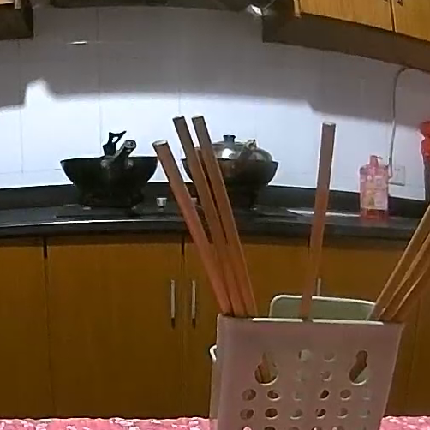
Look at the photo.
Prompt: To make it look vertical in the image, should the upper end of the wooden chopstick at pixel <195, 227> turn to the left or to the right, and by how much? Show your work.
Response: Ends: upper <158, 140>; lower <230, 315>
Result: turn it to the right by 22 degrees

